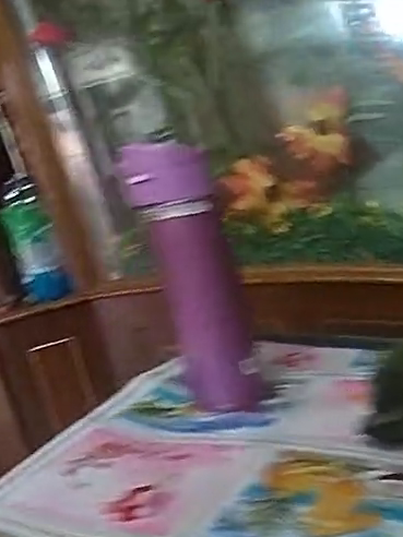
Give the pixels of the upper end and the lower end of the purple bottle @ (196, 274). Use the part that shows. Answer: (152, 139) and (232, 414)
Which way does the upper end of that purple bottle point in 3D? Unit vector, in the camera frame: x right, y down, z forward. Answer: x=-0.22, y=-0.97, z=-0.14
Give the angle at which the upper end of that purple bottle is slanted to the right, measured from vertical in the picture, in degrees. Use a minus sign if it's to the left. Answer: -16
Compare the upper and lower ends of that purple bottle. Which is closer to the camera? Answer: Upper.
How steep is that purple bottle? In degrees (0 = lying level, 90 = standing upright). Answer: 87 deg.
